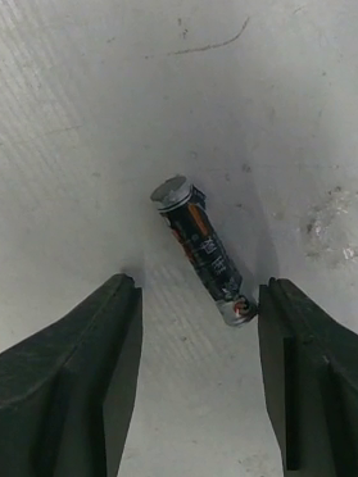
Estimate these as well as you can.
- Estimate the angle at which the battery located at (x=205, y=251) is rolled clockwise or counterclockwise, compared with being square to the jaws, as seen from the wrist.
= 29° counterclockwise.
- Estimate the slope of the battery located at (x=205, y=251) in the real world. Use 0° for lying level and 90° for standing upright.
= 1°.
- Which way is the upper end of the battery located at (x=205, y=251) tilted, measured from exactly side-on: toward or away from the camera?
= Toward.
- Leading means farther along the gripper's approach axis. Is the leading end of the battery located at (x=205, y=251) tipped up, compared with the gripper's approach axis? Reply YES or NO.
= YES
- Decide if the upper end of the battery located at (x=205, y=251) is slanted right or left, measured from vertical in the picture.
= Left.
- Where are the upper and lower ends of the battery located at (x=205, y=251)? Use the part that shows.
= (x=166, y=180) and (x=245, y=322)
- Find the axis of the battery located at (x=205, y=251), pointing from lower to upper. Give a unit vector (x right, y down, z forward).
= (-0.46, -0.80, -0.37)
